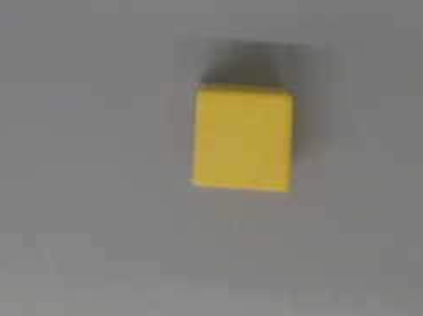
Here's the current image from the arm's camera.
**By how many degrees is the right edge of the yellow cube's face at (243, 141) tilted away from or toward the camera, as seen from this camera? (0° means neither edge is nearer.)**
away by 3°

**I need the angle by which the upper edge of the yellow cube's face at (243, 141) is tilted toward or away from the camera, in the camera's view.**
toward by 7°

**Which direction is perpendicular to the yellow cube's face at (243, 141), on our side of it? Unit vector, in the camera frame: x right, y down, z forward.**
(0.02, 0.13, -0.99)

